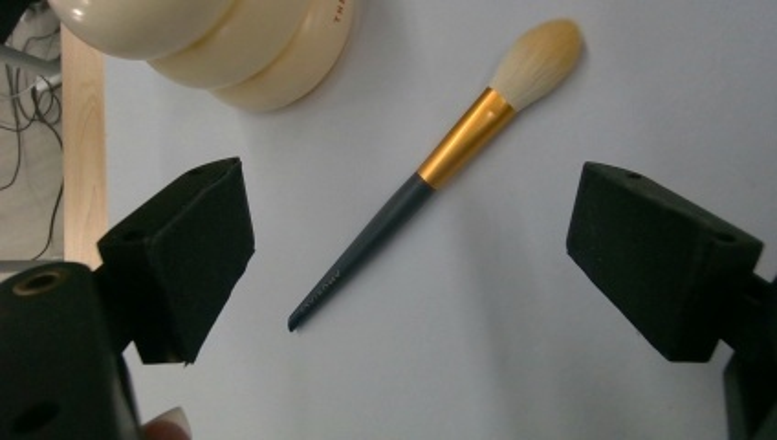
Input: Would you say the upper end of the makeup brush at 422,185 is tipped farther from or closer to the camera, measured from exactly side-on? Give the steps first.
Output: Ends: upper 574,24; lower 287,327
Axis, lower to upper (right, down, forward): (0.66, -0.70, -0.29)
Result: closer
